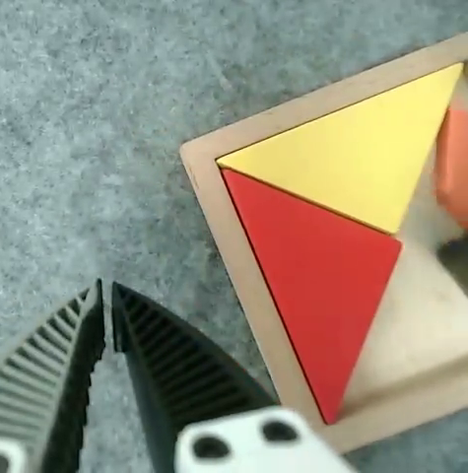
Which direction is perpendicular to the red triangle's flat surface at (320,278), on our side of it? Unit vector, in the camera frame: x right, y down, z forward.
x=0.14, y=-0.11, z=-0.98
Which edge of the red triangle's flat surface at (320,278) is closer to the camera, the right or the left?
left
